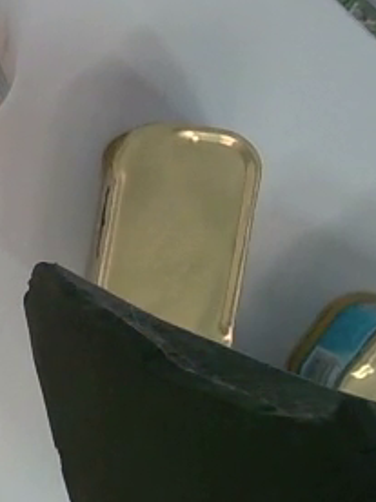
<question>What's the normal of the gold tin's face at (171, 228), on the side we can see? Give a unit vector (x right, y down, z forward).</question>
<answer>[0.15, 0.05, -0.99]</answer>
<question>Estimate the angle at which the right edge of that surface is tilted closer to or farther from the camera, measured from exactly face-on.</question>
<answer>8 deg farther.</answer>
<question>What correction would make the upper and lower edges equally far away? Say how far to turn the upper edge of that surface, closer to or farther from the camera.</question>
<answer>Turn it 1 deg farther from the camera.</answer>
